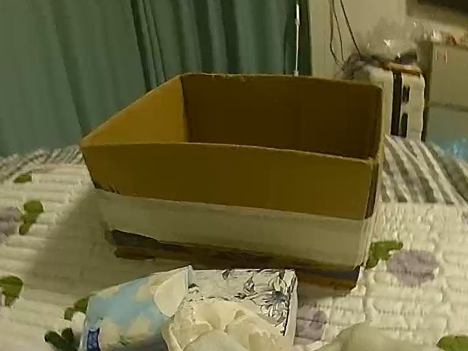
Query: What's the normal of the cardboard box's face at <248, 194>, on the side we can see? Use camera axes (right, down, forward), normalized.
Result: x=-0.29, y=0.46, z=-0.84
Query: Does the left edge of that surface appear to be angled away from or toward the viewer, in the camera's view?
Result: Away
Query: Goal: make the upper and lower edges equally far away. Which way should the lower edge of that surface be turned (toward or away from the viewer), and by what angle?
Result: Turn it 31° toward the viewer
